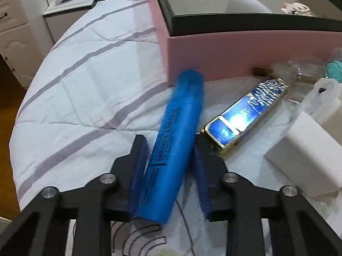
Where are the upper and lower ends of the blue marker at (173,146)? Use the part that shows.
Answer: (194,70) and (149,220)
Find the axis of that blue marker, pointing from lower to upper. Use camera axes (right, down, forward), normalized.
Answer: [0.27, -0.88, 0.40]
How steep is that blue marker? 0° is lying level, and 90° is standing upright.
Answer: 4 degrees.
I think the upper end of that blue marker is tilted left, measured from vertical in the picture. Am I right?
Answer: No.
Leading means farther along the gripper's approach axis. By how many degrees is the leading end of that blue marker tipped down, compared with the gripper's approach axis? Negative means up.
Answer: -40
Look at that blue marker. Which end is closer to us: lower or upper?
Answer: Lower.
